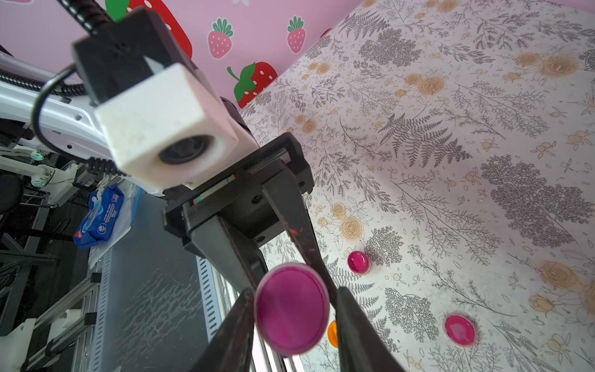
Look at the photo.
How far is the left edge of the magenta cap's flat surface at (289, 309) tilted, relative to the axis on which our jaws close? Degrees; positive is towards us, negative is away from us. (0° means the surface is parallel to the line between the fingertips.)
-4

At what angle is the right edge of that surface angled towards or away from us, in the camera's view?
5 degrees towards.

